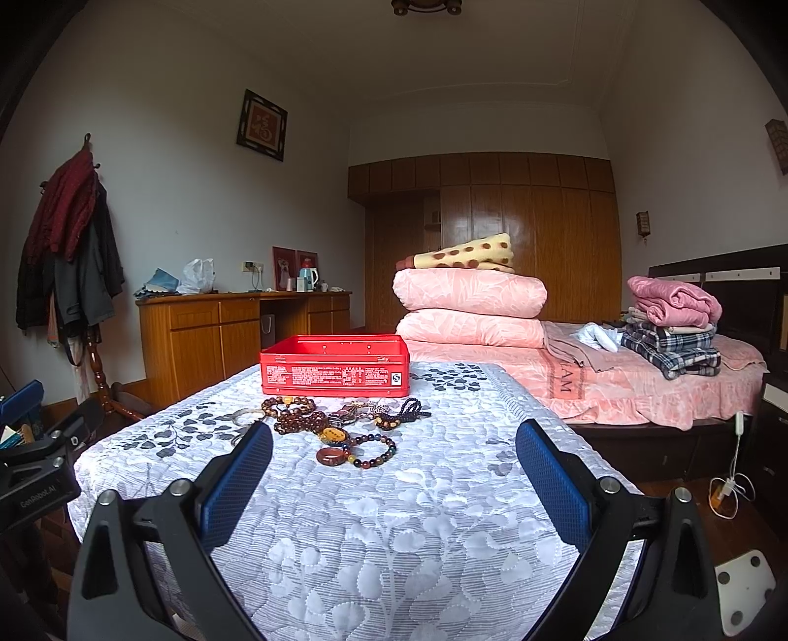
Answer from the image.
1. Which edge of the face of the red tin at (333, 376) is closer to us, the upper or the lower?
Upper.
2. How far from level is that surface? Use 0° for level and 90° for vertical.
90°.
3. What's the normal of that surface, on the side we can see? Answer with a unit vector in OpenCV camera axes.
[0.04, 0.08, -1.00]
